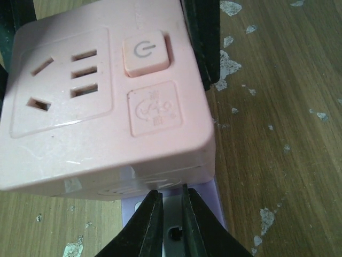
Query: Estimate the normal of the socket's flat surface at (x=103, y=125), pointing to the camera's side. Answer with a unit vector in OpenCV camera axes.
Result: x=-0.19, y=-0.35, z=-0.92
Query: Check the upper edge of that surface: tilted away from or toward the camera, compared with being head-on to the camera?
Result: Away
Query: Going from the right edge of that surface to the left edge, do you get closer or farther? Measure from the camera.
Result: Farther
